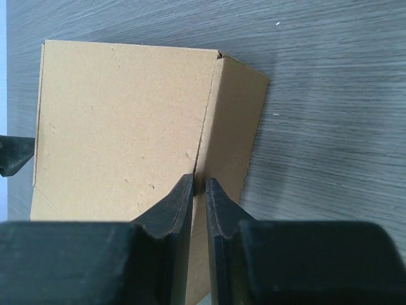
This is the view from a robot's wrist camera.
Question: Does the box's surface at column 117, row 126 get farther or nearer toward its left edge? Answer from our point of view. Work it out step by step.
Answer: Normal (right, down, forward): [-0.62, 0.04, -0.79]
Result: farther

